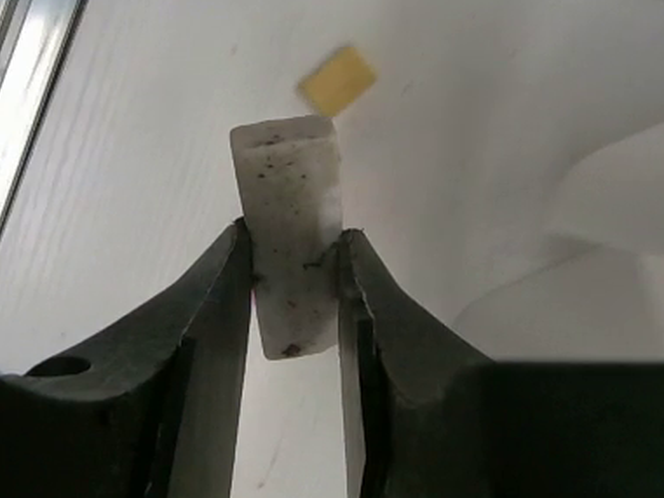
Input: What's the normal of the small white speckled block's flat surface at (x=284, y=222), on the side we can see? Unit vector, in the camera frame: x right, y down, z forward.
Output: [0.02, 0.47, -0.88]
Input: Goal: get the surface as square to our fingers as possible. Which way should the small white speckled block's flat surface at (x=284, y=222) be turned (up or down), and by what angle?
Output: Turn it 30 deg down.
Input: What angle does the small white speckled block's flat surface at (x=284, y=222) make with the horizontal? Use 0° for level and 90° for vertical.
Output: 20 deg.
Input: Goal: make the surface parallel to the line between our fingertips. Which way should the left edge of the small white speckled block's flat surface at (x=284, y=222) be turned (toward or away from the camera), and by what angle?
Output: Turn it 1 deg away from the camera.
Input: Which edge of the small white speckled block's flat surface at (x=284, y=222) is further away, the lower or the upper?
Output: Lower.
